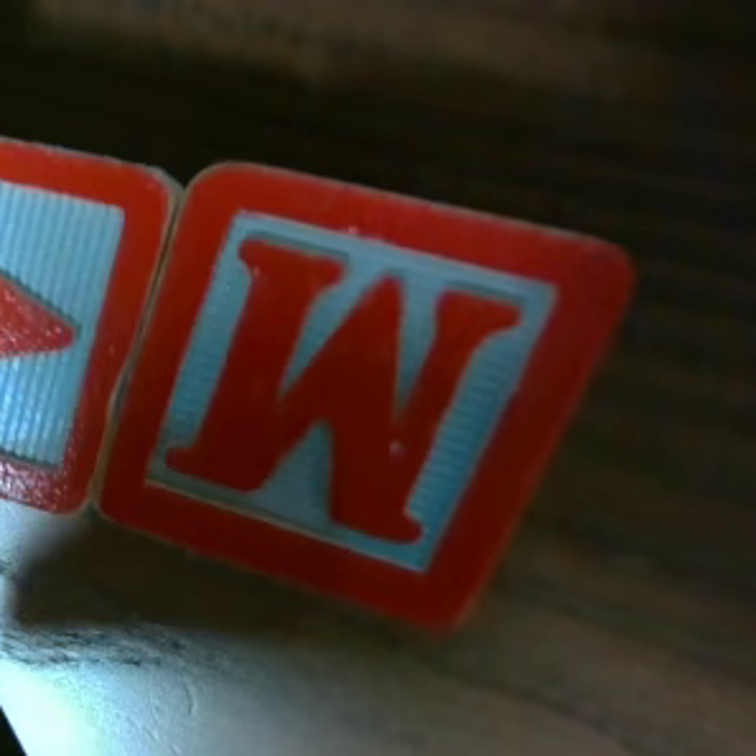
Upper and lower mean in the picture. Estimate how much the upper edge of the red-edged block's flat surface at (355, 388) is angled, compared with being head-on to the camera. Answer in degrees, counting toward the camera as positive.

10

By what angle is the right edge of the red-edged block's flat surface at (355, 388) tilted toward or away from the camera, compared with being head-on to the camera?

8 degrees away

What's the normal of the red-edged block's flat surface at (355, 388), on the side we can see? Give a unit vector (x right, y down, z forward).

(0.16, 0.16, -0.97)

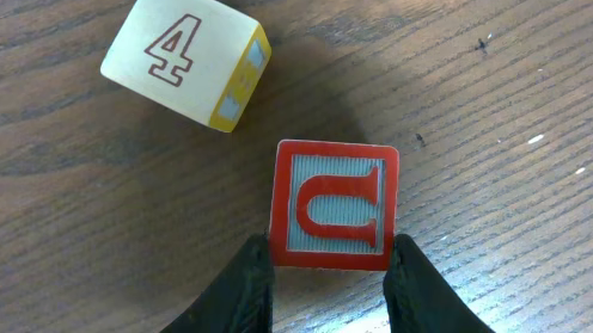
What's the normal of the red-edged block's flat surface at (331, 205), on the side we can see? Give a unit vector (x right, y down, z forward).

(-0.06, -0.01, -1.00)

